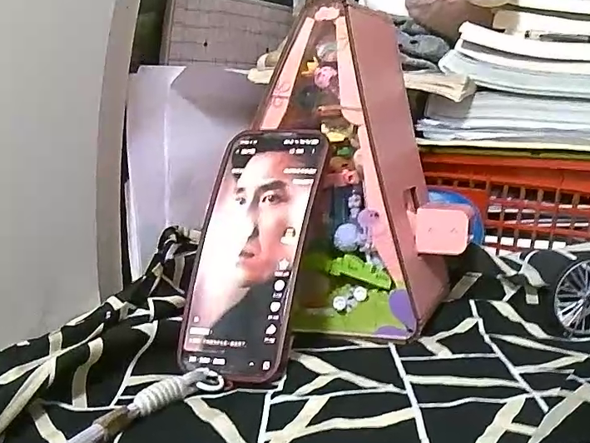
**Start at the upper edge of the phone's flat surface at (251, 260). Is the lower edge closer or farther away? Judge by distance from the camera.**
closer

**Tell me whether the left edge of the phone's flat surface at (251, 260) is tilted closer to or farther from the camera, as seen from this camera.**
farther

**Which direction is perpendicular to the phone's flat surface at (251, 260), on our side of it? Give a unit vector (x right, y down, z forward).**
x=-0.33, y=-0.36, z=-0.87

